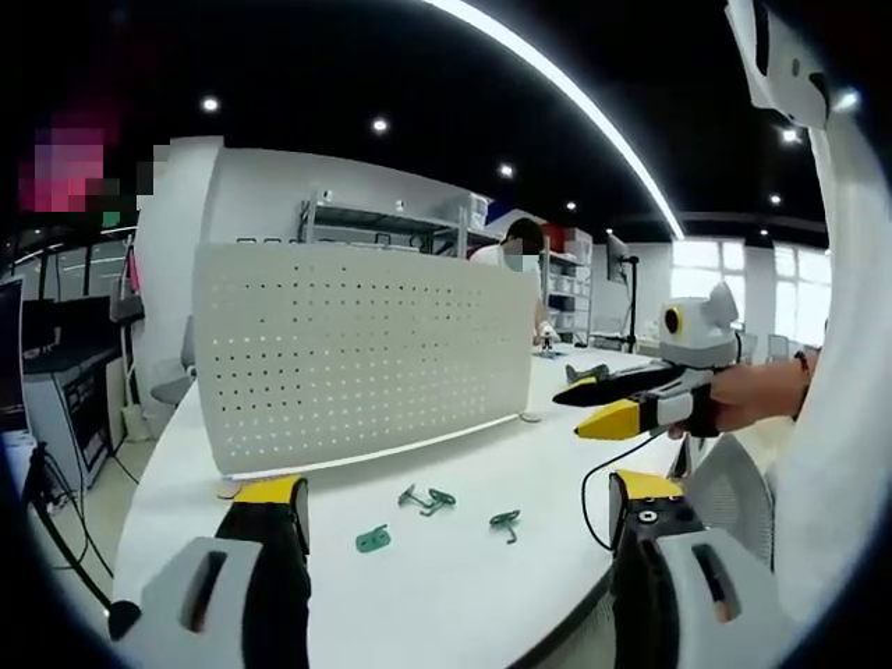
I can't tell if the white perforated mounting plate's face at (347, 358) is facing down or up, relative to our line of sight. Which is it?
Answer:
Down.
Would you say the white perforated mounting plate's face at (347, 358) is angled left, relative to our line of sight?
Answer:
No.
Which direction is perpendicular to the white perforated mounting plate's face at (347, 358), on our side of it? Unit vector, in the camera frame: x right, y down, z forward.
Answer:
(0.58, 0.12, -0.81)
